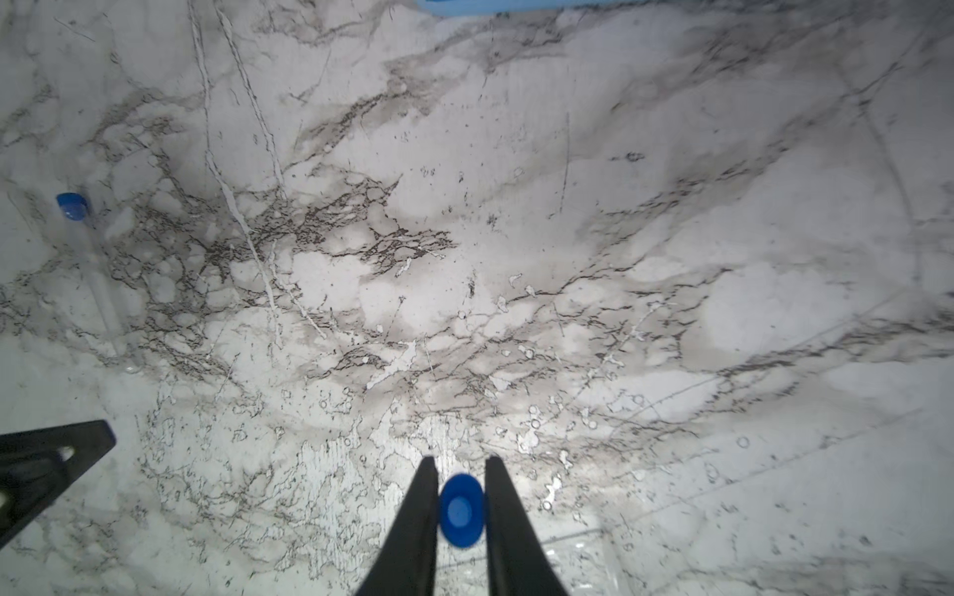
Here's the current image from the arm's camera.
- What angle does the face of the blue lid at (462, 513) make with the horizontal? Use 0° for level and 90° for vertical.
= 37 degrees
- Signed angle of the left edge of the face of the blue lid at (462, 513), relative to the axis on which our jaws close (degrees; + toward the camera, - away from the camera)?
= -6
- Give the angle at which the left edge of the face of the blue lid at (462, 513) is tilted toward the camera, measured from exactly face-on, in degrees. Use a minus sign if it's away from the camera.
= -6
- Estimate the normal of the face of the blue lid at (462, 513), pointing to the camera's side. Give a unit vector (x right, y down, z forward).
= [-0.07, -0.54, -0.84]
